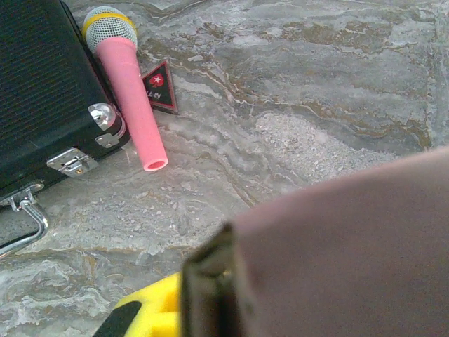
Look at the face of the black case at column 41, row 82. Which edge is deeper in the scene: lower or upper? upper
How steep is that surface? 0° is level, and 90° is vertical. 1 degree
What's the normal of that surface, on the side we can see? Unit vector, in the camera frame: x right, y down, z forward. [-0.03, -0.30, -0.95]
